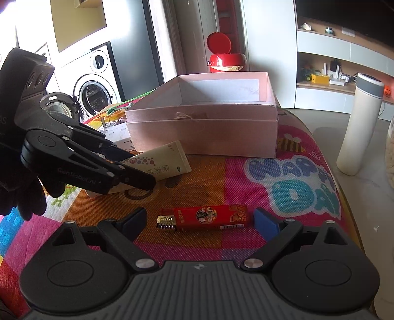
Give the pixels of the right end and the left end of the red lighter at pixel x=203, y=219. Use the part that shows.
x=250, y=214 and x=156, y=222

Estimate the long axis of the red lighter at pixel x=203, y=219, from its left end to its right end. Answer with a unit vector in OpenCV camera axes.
(0.99, -0.12, -0.12)

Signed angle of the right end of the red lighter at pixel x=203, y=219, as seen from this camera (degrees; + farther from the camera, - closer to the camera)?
-7

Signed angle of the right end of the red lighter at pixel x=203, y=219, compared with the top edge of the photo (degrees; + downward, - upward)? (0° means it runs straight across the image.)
-5

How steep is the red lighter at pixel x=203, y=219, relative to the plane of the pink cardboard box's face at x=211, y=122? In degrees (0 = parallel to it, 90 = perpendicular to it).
15 deg.

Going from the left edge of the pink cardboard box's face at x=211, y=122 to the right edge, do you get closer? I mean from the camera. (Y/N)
Y

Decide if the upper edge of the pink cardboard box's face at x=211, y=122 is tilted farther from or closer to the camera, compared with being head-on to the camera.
Closer to the camera.

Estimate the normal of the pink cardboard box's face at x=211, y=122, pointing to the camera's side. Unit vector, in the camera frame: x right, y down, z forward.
(-0.28, 0.59, -0.76)

